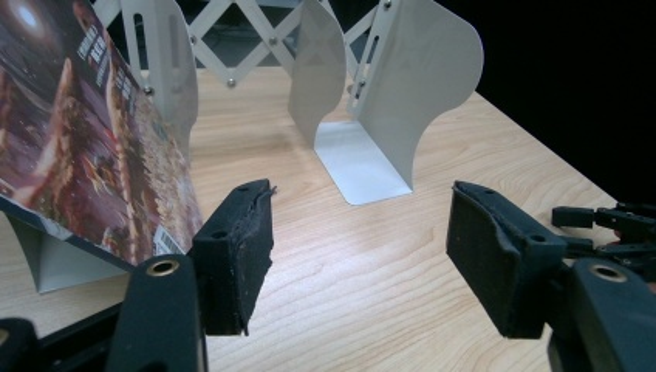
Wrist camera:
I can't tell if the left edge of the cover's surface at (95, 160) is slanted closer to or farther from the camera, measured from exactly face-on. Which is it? Closer to the camera.
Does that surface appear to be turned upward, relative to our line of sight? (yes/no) Yes.
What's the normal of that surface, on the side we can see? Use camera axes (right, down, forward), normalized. [0.90, -0.43, 0.04]
